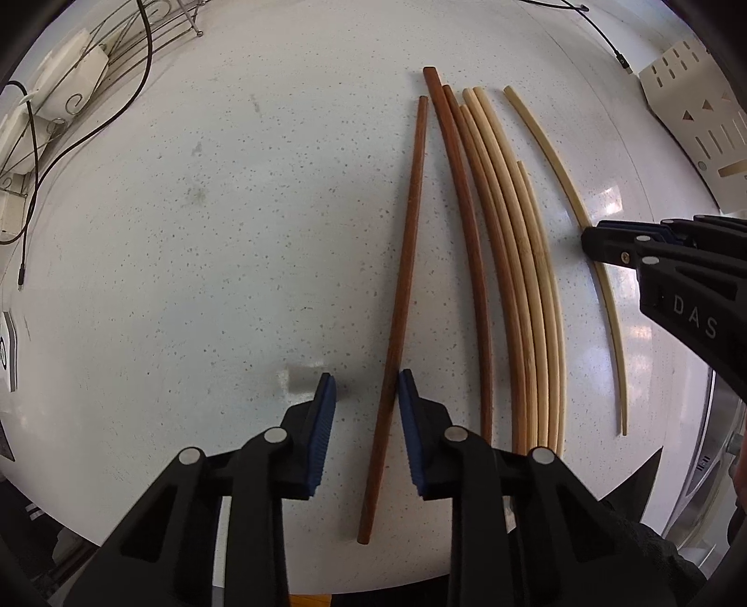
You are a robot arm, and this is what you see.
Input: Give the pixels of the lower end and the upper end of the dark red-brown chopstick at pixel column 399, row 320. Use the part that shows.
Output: column 361, row 543 and column 423, row 95
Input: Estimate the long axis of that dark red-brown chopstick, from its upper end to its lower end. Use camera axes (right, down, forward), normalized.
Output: (-0.13, 0.99, 0.00)
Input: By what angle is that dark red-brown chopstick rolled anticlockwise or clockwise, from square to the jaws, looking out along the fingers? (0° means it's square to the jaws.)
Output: 7° clockwise
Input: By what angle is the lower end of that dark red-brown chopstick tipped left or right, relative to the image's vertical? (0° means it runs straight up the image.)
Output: 8° left
